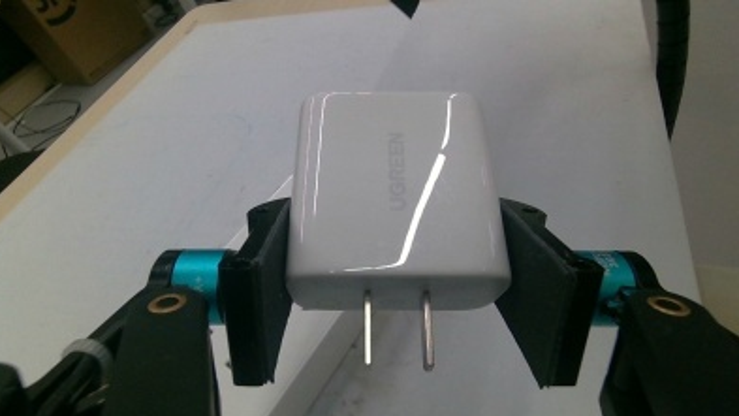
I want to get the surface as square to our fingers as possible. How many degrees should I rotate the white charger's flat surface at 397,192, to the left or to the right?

Turn it 1 deg right

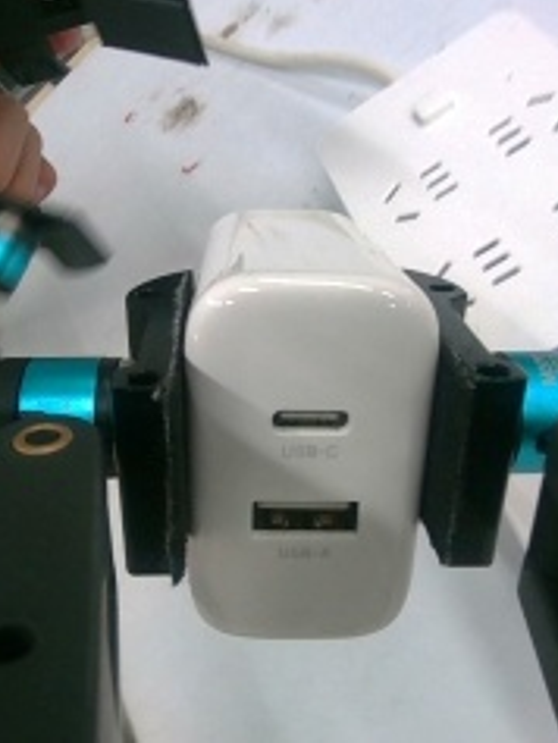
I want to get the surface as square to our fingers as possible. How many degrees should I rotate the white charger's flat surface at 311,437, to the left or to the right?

Turn it 1 deg right

